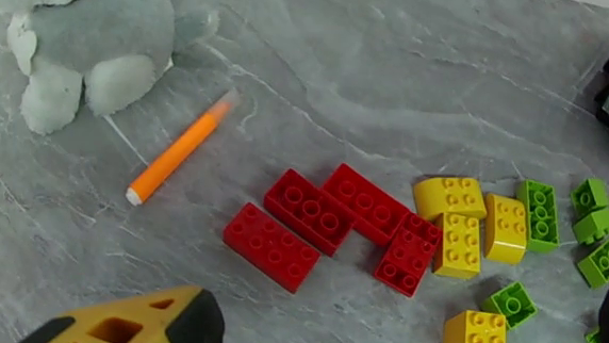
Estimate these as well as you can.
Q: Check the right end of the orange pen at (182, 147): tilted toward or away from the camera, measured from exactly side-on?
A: Away.
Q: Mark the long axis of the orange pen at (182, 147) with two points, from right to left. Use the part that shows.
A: (238, 94) and (129, 202)
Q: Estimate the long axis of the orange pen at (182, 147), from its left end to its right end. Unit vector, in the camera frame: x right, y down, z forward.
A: (0.53, -0.67, 0.52)
